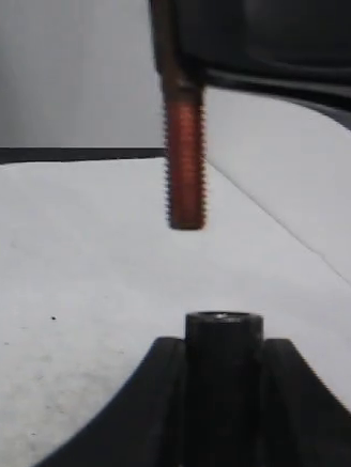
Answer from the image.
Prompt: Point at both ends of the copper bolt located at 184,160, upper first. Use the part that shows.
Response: 180,88 and 187,230

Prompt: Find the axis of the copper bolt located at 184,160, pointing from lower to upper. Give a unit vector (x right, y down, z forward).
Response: [-0.05, -0.99, -0.12]

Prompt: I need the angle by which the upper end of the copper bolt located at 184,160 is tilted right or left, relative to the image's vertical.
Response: left by 3°

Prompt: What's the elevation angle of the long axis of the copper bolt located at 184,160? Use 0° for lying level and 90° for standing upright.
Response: 52°

